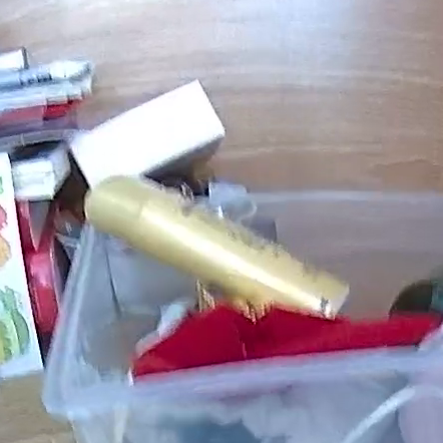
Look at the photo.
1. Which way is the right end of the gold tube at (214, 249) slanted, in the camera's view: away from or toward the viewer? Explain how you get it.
Ends: right (336, 315); left (89, 191)
Axis, left to right (right, down, forward): x=0.86, y=0.46, z=-0.22
Result: toward the viewer
